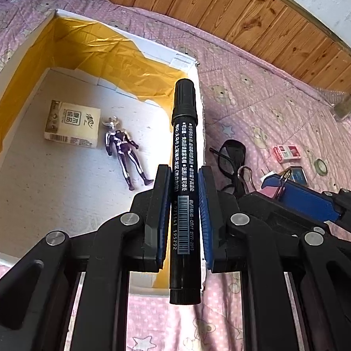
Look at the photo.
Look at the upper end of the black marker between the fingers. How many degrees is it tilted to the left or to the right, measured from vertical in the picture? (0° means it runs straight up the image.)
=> 0°.
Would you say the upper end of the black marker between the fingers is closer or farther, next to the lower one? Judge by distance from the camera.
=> Farther.
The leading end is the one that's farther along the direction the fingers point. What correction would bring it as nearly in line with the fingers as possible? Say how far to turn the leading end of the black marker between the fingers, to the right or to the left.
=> 0°.
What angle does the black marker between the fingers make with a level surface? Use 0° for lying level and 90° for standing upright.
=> 1°.
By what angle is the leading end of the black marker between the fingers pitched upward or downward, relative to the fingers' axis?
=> 34° up.
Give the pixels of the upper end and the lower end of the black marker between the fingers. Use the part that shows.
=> (185, 78) and (184, 305)
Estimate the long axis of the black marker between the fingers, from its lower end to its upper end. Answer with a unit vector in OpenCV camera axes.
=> [0.02, -0.91, 0.42]
